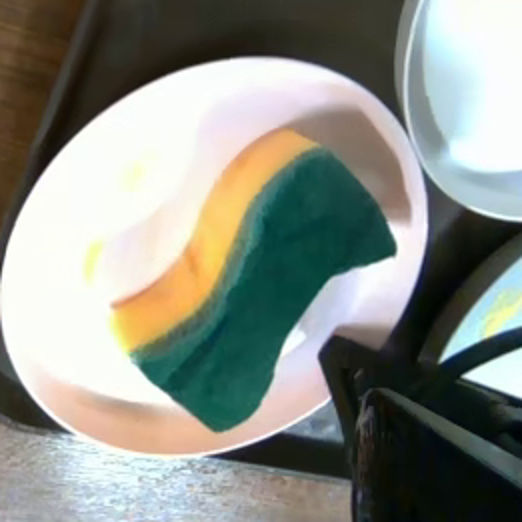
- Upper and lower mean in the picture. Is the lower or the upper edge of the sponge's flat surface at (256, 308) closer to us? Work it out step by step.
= Normal (right, down, forward): x=0.46, y=0.43, z=-0.78
Result: The upper edge
